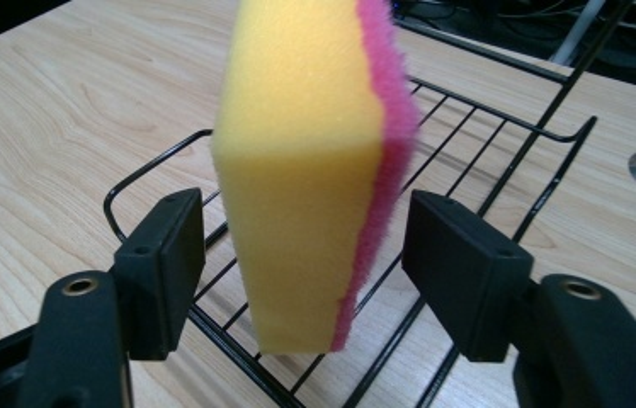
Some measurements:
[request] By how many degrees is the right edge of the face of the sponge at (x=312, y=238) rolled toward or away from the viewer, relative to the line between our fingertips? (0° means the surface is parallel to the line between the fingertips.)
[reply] 6° toward
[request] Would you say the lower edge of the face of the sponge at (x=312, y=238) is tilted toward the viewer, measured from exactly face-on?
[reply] no
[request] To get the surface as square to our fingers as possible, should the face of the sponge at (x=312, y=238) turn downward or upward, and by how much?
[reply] turn it 35° up
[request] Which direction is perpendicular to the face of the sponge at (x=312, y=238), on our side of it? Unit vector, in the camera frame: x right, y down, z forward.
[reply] [-0.03, 0.79, -0.61]
